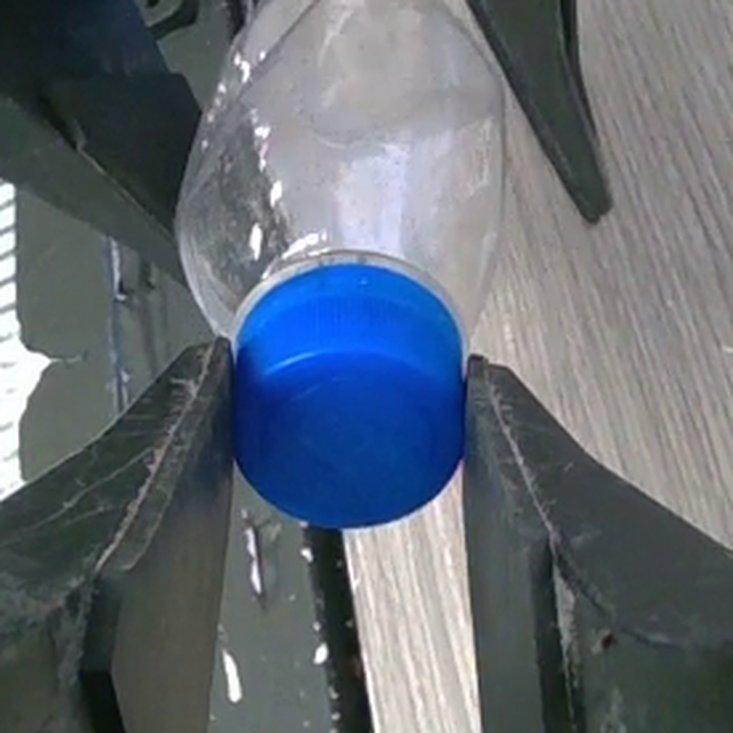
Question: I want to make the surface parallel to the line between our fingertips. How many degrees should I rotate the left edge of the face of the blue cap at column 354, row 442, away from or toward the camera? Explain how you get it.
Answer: Normal (right, down, forward): x=0.03, y=0.52, z=-0.85
Line between the fingertips: x=1.00, y=0.01, z=0.00
Result: turn it away from the camera by 2°

